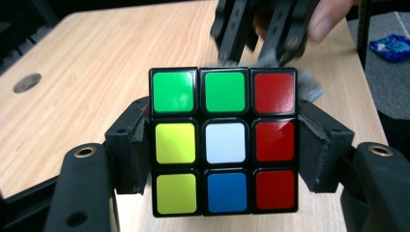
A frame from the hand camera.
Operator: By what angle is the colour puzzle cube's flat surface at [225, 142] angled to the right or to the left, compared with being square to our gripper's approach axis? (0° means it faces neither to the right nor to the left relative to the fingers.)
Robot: 1° to the right
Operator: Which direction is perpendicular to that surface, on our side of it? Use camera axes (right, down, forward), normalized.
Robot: x=0.01, y=0.02, z=-1.00
